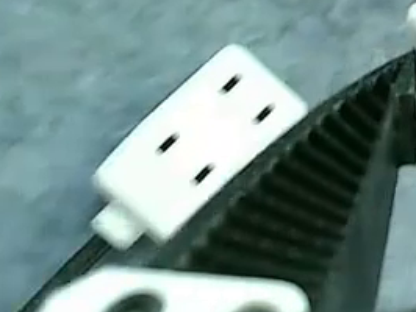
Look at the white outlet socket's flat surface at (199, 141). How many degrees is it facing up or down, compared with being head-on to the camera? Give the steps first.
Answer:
Normal (right, down, forward): x=0.05, y=-0.01, z=-1.00
Result: 2° up
